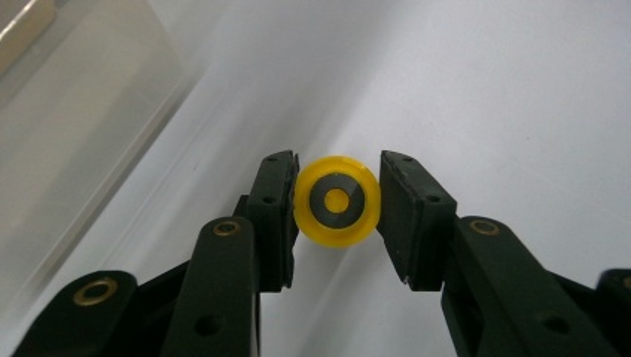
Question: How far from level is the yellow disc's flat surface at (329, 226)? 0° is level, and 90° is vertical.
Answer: 13°

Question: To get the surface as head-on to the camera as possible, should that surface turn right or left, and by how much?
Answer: 0°

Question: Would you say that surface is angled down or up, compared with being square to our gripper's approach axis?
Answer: up

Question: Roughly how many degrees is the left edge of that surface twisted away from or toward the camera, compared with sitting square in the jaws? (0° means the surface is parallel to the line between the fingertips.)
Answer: 2° away

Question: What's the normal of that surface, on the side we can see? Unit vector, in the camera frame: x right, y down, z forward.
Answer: [-0.04, 0.01, -1.00]

